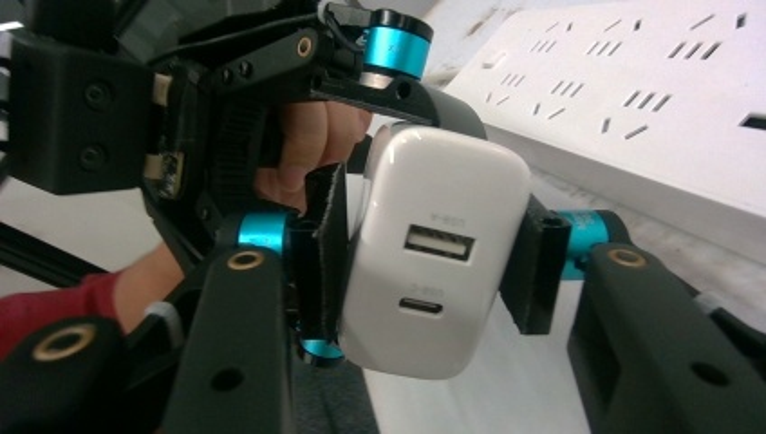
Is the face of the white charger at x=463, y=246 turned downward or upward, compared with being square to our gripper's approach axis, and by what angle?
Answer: 2 degrees up.
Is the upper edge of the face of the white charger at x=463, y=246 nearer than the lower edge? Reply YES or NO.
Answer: YES
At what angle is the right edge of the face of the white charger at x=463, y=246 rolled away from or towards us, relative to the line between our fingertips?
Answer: 3 degrees away.
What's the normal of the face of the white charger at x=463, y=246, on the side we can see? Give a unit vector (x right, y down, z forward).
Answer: [0.05, 0.28, -0.96]
